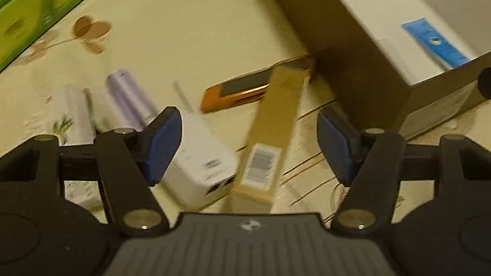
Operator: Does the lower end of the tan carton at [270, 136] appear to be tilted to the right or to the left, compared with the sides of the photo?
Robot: To the left.
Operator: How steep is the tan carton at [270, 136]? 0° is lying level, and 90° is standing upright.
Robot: 1°.
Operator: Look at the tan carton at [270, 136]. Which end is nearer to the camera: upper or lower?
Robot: The lower end.
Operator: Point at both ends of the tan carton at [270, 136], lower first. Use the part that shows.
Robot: [245, 216] and [294, 54]
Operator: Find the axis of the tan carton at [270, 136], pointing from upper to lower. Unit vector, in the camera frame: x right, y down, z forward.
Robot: [-0.29, 0.82, -0.49]
